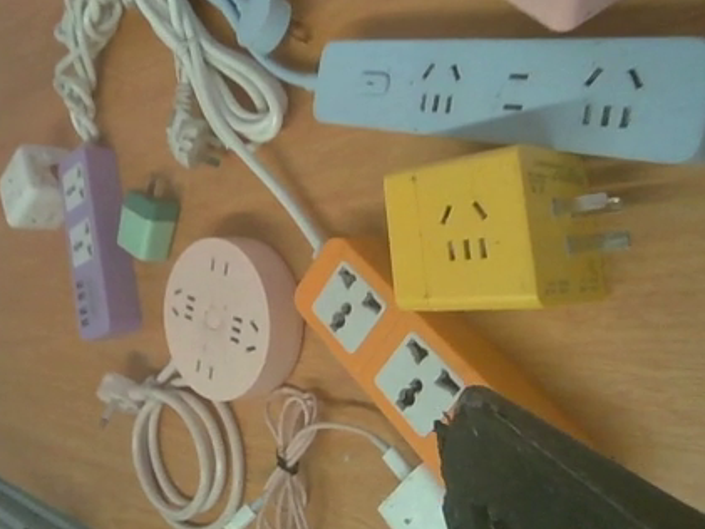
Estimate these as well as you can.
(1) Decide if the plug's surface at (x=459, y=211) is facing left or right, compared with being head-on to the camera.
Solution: left
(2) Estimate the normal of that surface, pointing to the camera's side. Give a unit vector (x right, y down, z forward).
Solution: x=-0.61, y=0.01, z=-0.79
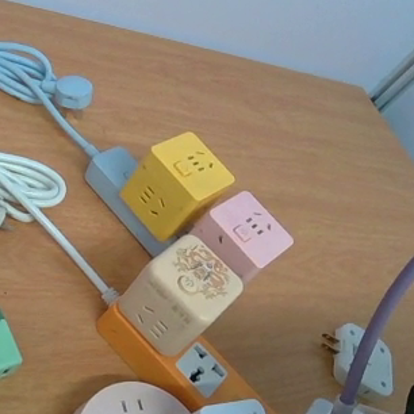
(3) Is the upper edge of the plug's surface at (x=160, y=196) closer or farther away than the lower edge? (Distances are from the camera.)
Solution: closer
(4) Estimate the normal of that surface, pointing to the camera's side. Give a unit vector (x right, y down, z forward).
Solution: x=-0.53, y=0.31, z=-0.79
